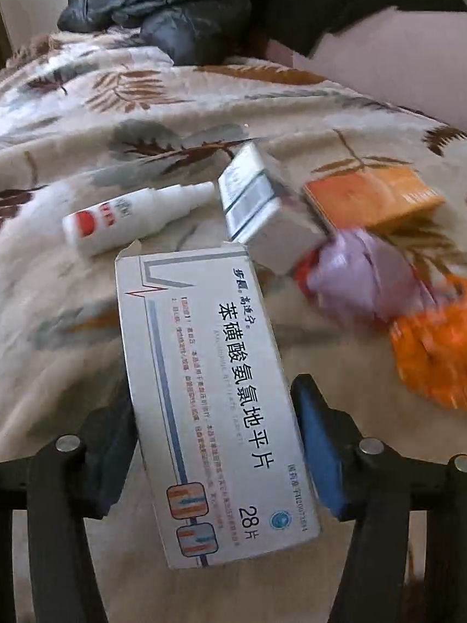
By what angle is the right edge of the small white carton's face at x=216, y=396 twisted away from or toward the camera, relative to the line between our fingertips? Away from the camera by 15°.
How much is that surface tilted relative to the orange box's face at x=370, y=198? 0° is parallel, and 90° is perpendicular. 20°.
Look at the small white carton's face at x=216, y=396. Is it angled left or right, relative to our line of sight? Right.
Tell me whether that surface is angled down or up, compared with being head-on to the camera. Up.
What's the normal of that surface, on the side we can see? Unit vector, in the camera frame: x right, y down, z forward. [0.31, -0.41, -0.86]
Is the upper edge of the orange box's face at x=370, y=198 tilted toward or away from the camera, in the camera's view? Away from the camera.
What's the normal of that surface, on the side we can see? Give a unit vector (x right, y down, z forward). [-0.02, -0.51, -0.86]
